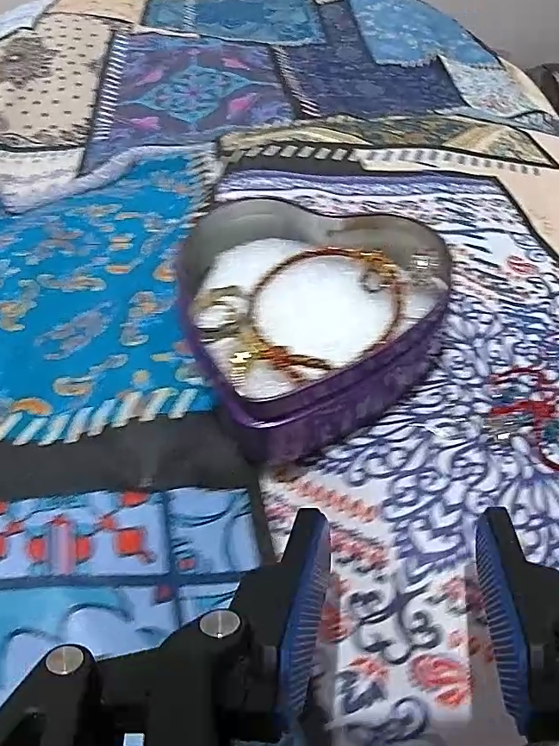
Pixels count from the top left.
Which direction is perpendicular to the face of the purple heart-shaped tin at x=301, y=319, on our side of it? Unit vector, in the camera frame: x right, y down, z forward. [-0.09, -0.64, -0.76]
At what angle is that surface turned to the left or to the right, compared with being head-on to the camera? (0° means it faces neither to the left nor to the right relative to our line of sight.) left by 5°
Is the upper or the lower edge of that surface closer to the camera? lower
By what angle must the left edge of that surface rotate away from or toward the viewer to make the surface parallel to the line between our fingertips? turn it away from the viewer by 4°
